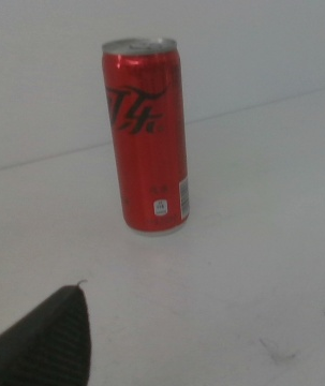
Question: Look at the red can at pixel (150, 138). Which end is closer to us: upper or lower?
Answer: the upper end

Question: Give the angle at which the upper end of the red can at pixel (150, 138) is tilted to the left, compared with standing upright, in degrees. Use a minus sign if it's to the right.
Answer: 0

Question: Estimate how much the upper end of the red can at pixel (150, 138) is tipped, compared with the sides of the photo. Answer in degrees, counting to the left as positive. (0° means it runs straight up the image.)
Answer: 5

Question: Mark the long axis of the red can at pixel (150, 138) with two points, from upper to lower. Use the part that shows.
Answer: (141, 38) and (159, 232)

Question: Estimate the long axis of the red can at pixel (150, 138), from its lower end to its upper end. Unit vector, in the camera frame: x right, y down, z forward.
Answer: [-0.07, -0.87, -0.48]

